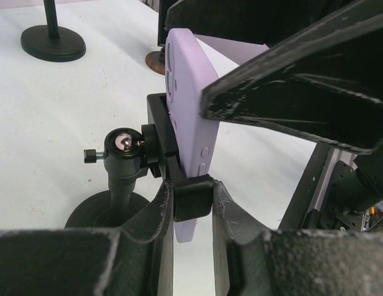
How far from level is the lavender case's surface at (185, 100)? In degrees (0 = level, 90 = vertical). 83°
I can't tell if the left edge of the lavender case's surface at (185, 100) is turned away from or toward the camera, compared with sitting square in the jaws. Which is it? Away
